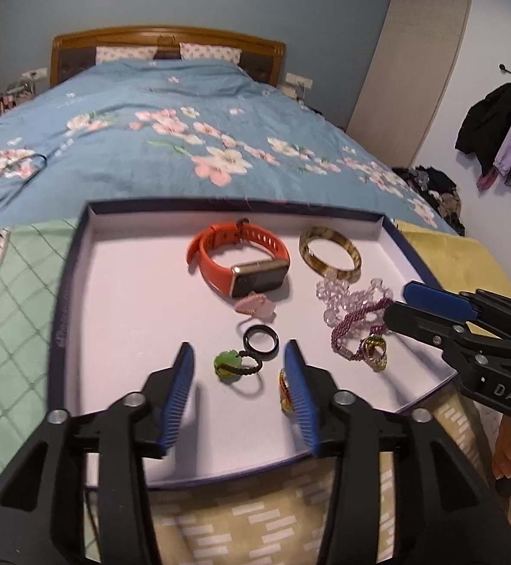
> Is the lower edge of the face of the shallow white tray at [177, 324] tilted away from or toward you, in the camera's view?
toward
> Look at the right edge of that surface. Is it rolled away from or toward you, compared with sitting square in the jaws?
away
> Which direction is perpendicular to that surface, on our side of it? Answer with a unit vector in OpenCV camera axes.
[0.25, -0.64, -0.73]
